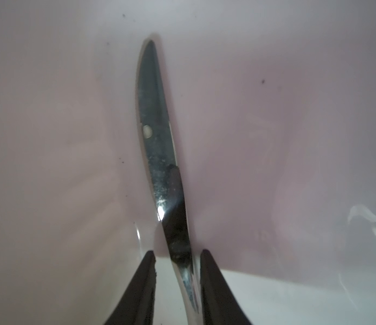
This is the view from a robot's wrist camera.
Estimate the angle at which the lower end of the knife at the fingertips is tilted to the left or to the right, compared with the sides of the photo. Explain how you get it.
Ends: lower (194, 324); upper (139, 41)
Result: 11 degrees right

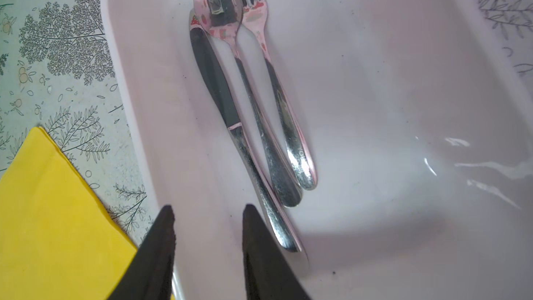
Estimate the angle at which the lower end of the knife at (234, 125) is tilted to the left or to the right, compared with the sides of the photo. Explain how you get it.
Ends: lower (291, 256); upper (188, 16)
Result: 23 degrees right

